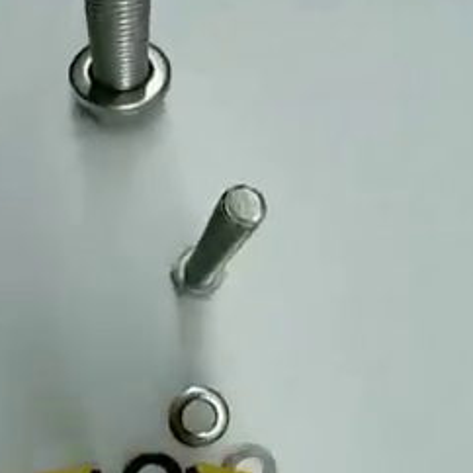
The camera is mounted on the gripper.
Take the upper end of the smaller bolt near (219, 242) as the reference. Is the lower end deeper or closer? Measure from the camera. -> Deeper
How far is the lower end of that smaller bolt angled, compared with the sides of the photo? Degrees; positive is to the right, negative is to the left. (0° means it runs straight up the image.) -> -35
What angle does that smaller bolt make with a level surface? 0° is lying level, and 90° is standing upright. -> 88°
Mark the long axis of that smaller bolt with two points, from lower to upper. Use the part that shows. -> (182, 294) and (256, 188)
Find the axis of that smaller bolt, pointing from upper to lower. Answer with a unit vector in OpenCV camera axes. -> [-0.27, 0.34, 0.90]
